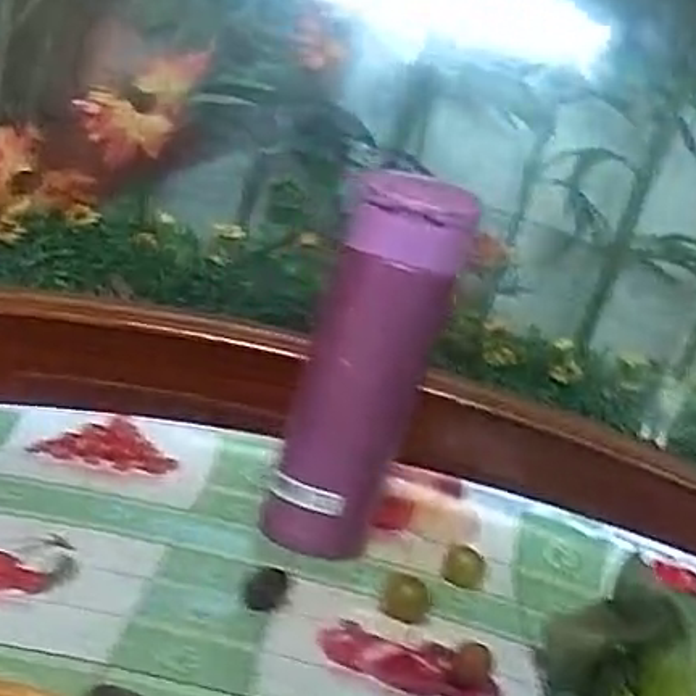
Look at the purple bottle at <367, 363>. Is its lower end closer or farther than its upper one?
Farther
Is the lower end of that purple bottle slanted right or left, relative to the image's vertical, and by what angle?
18° left
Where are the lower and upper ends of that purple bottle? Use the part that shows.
<307, 554> and <431, 178>
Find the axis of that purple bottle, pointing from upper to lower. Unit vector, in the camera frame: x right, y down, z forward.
(-0.28, 0.95, 0.16)
